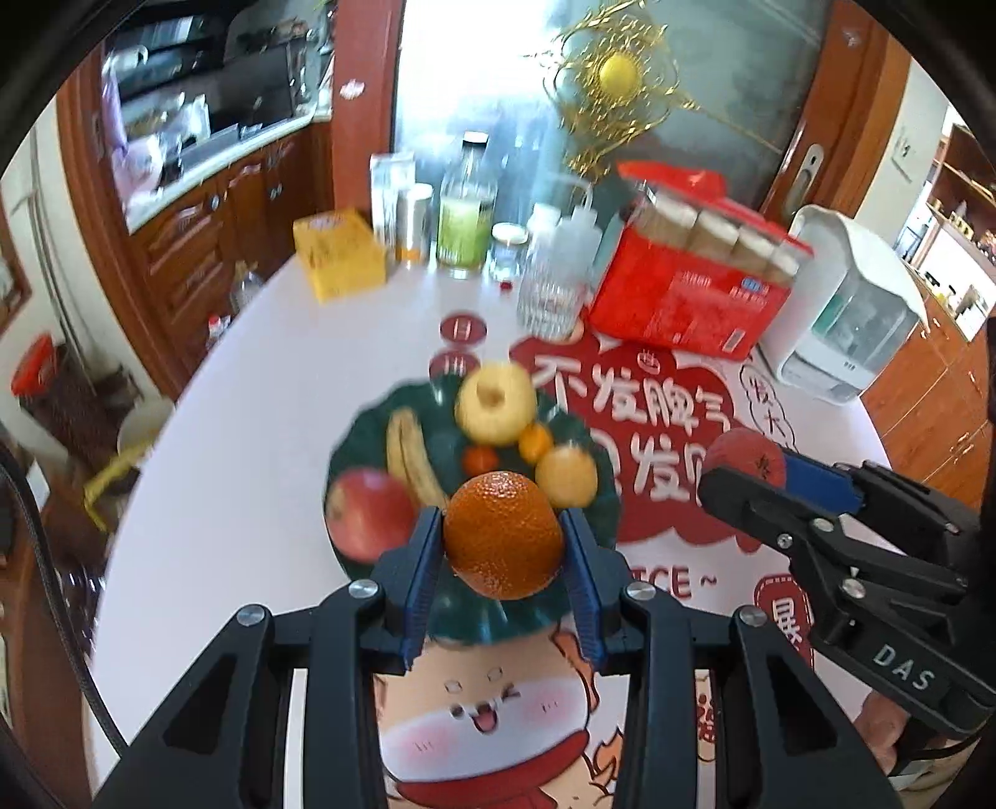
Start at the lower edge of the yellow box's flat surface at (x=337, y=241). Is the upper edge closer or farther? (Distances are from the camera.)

Farther.

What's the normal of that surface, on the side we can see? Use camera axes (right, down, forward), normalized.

[0.16, -0.61, -0.77]

